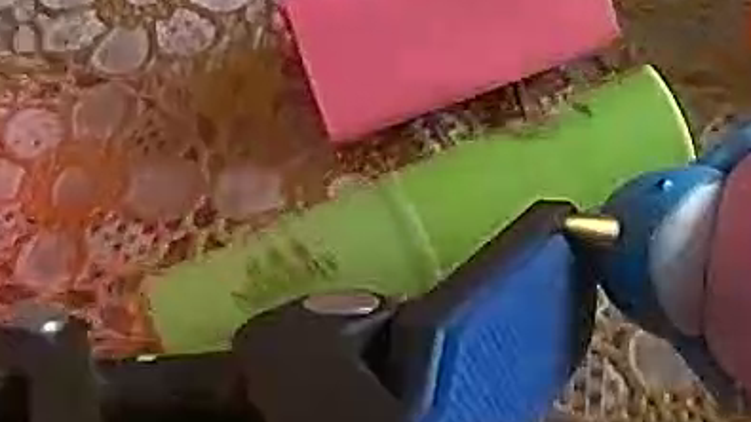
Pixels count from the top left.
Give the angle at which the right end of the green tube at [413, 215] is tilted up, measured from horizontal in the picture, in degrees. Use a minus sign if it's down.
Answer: 21
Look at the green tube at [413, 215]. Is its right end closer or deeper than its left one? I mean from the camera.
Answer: Closer.
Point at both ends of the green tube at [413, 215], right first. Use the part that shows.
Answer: [680, 109] and [148, 317]
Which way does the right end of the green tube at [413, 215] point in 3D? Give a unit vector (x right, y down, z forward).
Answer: [0.90, -0.36, -0.23]
